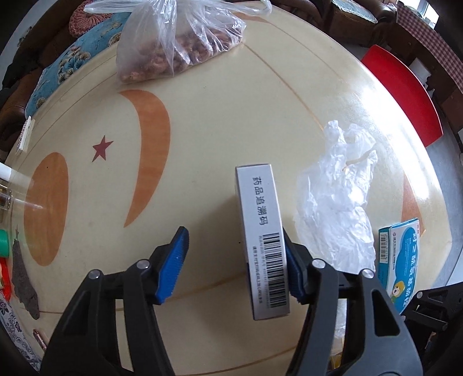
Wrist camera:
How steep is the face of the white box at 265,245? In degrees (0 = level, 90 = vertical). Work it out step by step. Normal (right, down, forward): (-0.04, -0.25, -0.97)
Up: (-0.05, -0.26, -0.97)
Result: 1 deg
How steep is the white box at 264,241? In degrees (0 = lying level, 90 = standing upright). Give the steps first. Ends: upper 251,164; lower 274,318
Axis, lower to upper (right, down, forward): (-0.14, -0.96, 0.25)
Up: (-0.05, -0.26, -0.97)
Result: 1 deg
